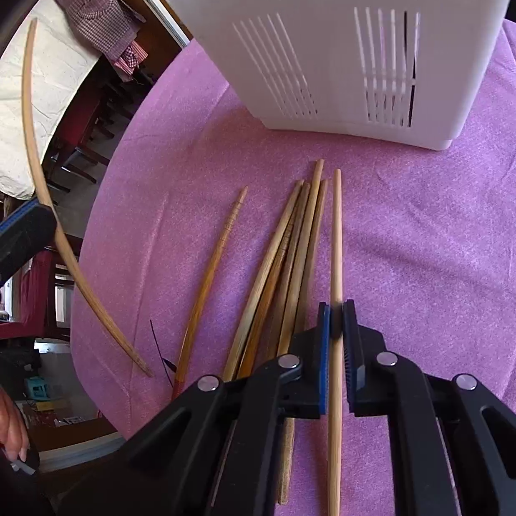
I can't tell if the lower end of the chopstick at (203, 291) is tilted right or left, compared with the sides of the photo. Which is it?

left

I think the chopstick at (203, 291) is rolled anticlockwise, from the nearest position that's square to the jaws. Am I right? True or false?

false

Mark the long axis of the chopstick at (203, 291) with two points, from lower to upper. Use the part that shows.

(174, 401) and (246, 186)

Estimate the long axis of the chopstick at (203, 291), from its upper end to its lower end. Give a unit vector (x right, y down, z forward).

(-0.38, 0.93, 0.02)

